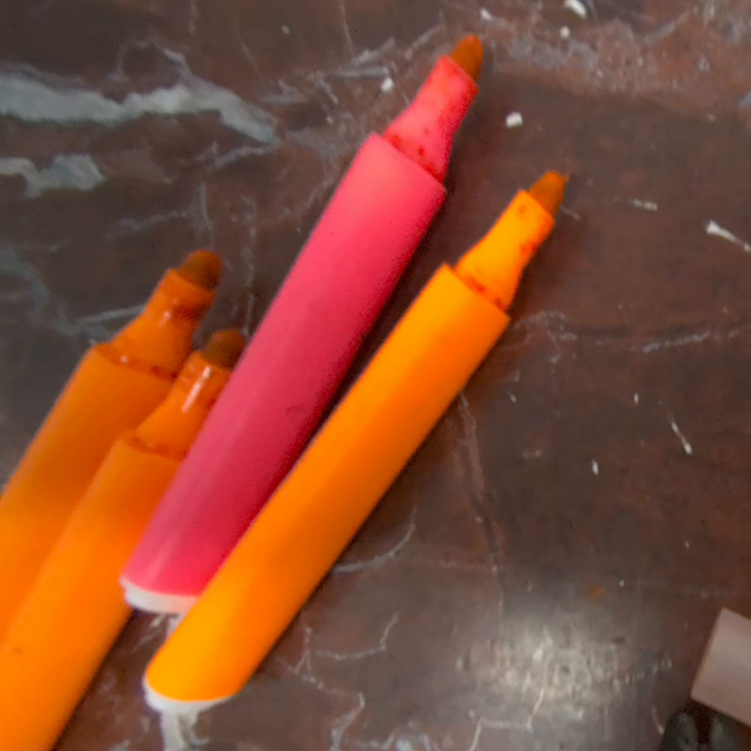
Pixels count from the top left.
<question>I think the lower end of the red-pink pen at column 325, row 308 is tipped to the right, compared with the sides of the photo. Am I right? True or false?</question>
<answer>false</answer>
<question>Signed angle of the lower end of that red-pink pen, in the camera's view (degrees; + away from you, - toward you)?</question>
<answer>10</answer>
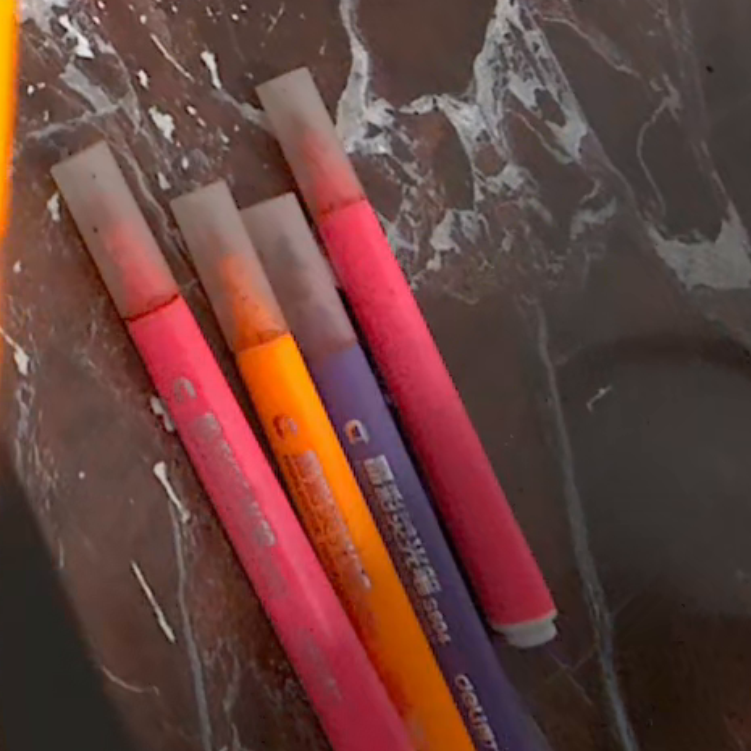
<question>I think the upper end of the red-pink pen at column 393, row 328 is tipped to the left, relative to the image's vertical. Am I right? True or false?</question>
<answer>true</answer>
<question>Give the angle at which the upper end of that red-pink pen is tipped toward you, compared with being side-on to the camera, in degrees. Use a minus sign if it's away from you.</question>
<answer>6</answer>
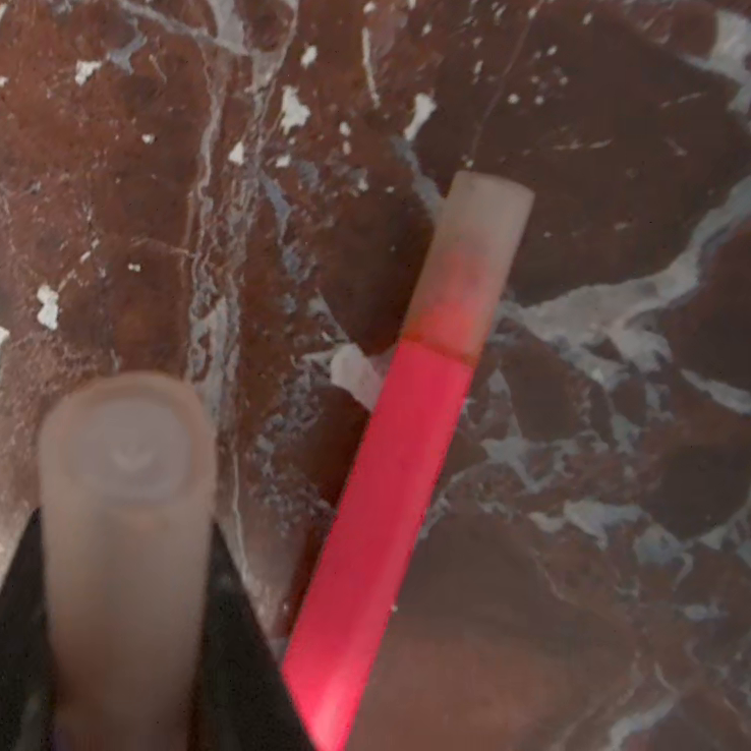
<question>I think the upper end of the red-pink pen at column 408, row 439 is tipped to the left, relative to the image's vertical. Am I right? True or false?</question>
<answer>false</answer>
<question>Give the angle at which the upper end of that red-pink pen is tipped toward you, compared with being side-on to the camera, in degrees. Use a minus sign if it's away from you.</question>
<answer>7</answer>
